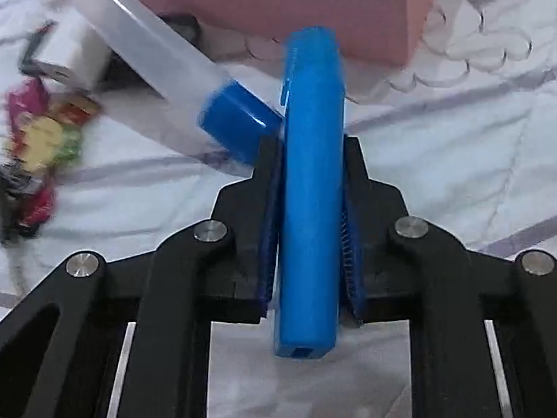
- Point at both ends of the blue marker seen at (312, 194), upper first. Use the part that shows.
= (316, 28) and (308, 359)
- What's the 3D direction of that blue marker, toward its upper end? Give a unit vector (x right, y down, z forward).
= (0.07, -0.92, 0.39)
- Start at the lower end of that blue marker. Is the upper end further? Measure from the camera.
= yes
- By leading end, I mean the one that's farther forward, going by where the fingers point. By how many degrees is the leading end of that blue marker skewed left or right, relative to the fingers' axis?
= 2 deg right
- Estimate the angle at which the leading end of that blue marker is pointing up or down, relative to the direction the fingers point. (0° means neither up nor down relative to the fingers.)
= 30 deg up
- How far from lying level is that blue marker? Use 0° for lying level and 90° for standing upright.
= 1 deg
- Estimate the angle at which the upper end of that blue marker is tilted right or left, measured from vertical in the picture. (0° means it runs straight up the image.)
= 1 deg right
